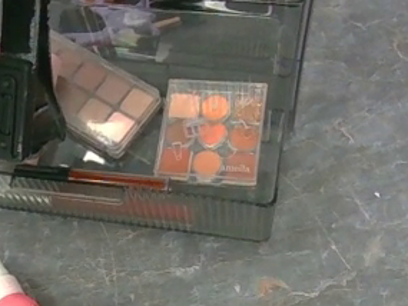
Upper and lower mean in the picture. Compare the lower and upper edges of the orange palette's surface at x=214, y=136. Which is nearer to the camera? the lower edge
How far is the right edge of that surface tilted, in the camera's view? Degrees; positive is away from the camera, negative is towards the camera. -4
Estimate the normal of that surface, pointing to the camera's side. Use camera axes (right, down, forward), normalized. x=-0.08, y=-0.54, z=-0.84
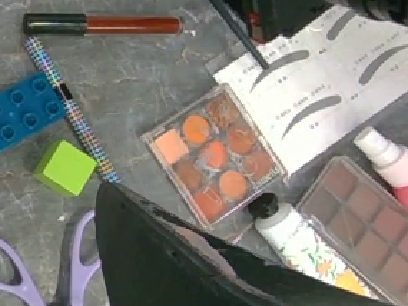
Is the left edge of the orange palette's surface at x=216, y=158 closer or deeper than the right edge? closer
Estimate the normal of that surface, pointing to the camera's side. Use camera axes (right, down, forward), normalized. x=0.49, y=-0.13, z=-0.86
